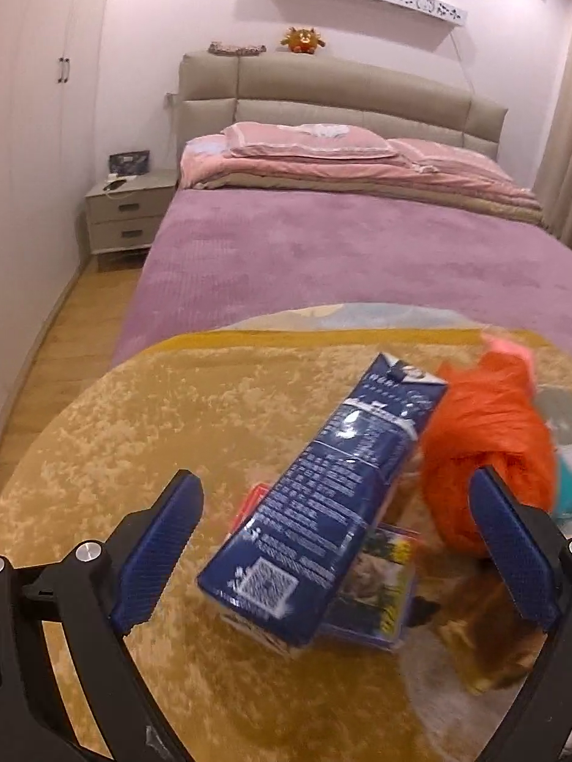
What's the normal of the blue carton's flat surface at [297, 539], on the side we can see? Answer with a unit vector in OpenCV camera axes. [0.01, -0.71, -0.70]
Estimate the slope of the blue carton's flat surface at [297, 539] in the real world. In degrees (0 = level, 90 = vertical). 2°
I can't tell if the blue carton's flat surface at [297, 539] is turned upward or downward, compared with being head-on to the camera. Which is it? upward
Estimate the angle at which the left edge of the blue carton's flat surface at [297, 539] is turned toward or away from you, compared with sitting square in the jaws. 5° toward me
